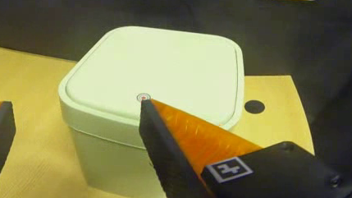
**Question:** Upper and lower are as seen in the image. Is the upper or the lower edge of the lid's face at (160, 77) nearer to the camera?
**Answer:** Lower.

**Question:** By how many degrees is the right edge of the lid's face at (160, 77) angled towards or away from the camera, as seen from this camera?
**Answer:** 5° away.

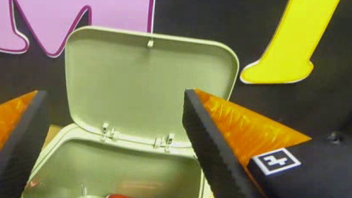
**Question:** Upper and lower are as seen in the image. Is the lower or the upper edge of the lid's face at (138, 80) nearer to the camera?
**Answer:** Upper.

